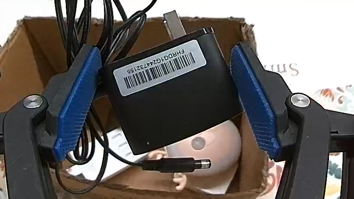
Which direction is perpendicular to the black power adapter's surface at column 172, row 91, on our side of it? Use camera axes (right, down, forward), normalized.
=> [0.07, -0.11, -0.99]
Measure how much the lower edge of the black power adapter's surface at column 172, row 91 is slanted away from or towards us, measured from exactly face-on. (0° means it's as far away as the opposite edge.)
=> Towards by 8°
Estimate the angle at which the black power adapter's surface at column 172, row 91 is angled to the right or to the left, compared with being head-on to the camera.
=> Right by 3°
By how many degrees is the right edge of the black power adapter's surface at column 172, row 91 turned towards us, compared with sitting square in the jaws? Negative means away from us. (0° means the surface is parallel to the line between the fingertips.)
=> -1
